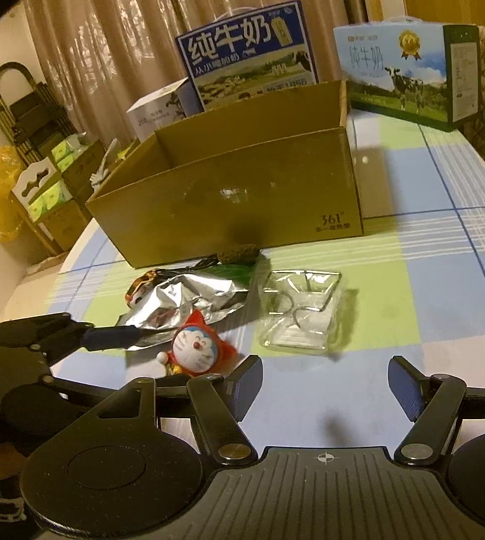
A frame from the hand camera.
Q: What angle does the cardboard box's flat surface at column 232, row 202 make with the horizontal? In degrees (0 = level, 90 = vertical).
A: 88 deg
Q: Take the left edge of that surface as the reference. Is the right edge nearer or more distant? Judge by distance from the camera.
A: nearer
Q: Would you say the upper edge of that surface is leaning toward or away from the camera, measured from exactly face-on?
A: toward
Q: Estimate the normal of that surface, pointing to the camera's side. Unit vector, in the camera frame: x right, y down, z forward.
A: x=-0.20, y=0.74, z=-0.64
